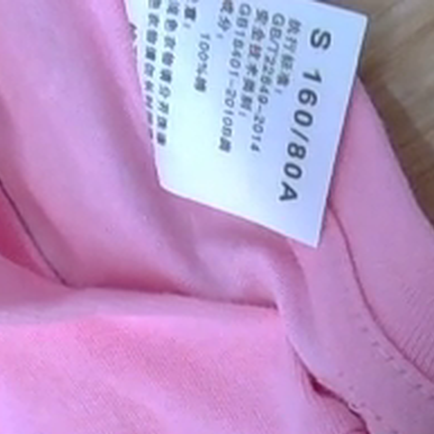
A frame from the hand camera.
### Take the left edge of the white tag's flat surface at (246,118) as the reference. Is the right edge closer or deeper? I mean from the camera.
closer

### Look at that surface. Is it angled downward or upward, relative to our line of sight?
downward

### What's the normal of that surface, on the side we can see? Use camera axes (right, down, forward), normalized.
(-0.48, 0.22, -0.85)

